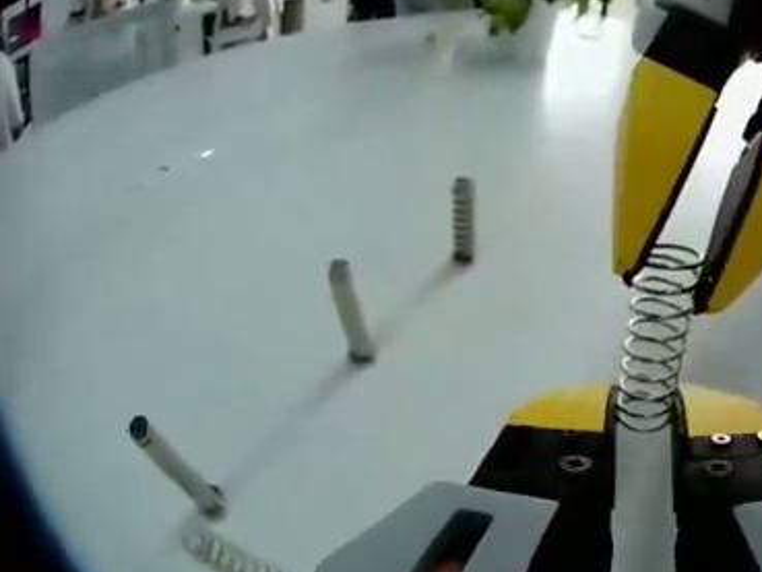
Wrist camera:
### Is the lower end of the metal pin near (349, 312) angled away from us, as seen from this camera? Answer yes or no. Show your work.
Ends: lower (367, 363); upper (334, 259)
Axis, upper to lower (right, down, forward): x=0.16, y=0.75, z=0.65
Result: yes

